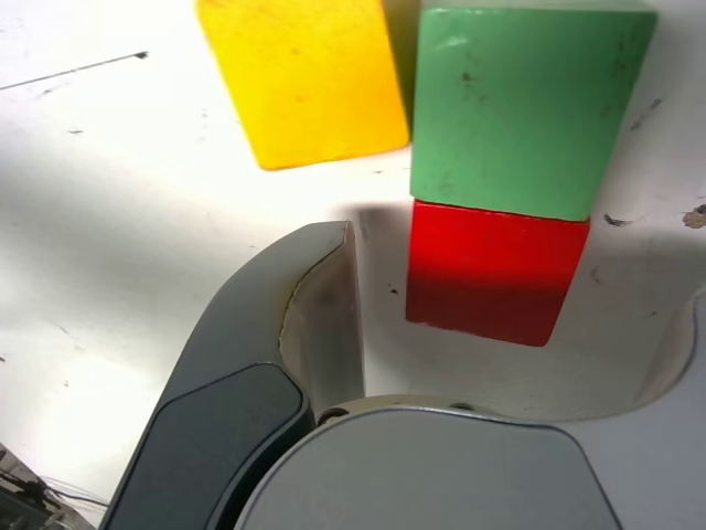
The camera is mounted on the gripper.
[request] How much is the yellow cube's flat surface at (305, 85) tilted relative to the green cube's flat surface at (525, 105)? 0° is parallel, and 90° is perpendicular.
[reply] 7°
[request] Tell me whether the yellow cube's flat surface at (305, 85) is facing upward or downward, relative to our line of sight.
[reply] downward
